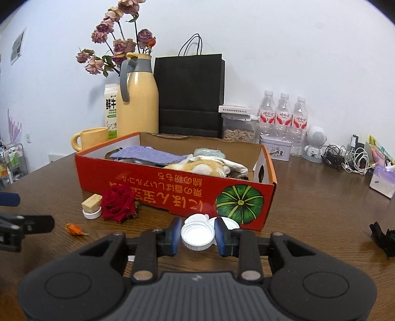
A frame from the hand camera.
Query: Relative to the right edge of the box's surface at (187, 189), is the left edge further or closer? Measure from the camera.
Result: further
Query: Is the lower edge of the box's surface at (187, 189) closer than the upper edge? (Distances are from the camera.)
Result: no
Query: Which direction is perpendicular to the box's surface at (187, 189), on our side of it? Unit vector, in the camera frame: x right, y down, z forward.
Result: (-0.27, 0.34, -0.90)
